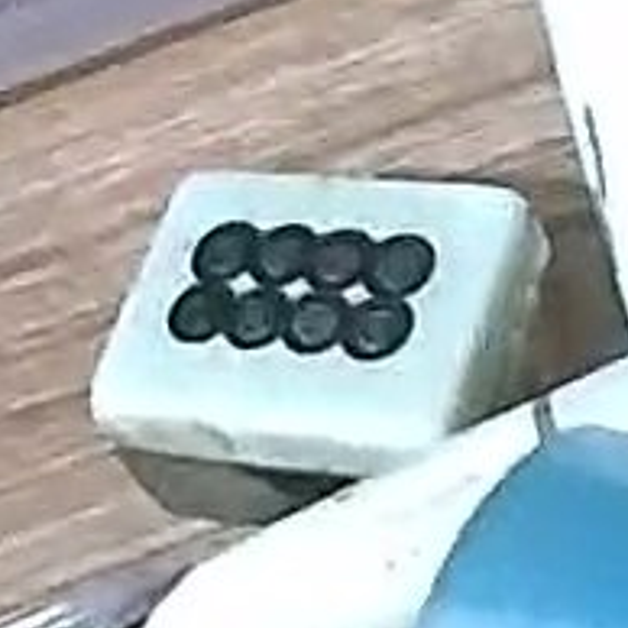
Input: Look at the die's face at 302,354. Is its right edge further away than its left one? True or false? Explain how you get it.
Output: Normal (right, down, forward): (-0.36, -0.54, -0.76)
Result: False
